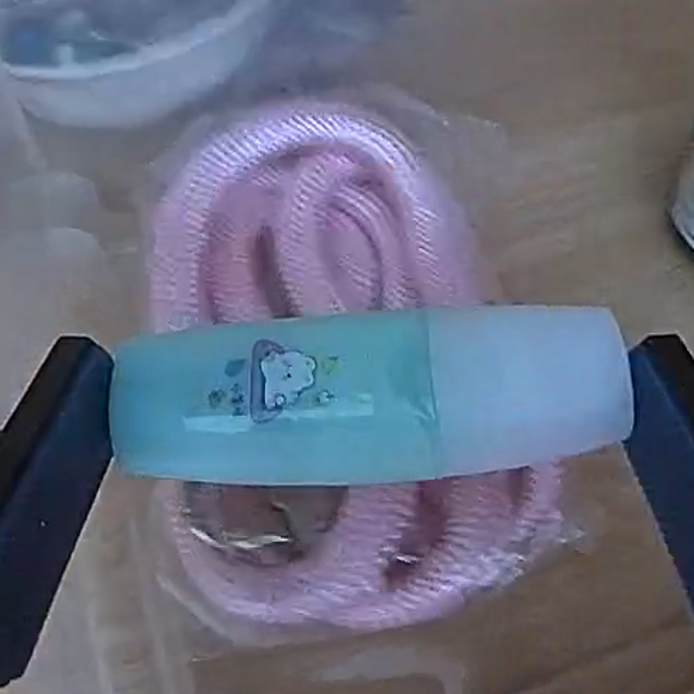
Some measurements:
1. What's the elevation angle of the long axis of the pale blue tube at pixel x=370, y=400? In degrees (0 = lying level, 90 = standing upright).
1°
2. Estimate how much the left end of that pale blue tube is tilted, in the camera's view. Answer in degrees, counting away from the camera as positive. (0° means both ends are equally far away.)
-3
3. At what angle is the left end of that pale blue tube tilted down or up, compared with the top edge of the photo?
Down by 3°
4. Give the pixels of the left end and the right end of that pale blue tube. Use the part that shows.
x=109, y=406 and x=630, y=378
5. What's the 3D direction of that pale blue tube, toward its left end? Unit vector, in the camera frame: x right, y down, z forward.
[-1.00, 0.05, -0.02]
